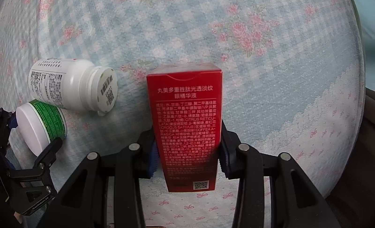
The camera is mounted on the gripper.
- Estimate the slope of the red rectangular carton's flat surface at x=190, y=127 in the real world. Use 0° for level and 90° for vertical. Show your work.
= Normal (right, down, forward): (-0.01, 0.44, -0.90)
Up: (0.01, 0.37, -0.93)
Result: 4°
